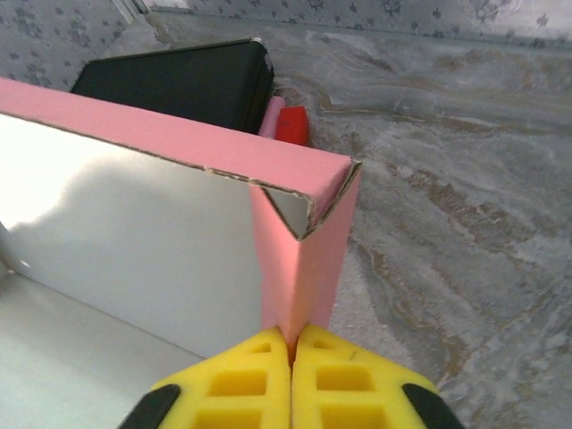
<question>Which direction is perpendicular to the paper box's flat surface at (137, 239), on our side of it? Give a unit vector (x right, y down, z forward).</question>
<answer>(-0.38, 0.55, -0.74)</answer>
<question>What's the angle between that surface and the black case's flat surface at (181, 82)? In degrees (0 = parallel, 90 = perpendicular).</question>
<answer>60 degrees</answer>
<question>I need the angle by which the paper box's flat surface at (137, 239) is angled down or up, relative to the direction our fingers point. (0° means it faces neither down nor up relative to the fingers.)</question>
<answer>11 degrees down</answer>
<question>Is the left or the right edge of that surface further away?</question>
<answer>left</answer>
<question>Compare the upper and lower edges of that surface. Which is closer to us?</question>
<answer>upper</answer>
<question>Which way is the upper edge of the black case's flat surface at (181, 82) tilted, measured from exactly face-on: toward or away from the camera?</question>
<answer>away</answer>
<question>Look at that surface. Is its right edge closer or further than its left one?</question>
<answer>closer</answer>
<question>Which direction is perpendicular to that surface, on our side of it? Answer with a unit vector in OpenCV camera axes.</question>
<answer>(-0.28, -0.45, -0.85)</answer>
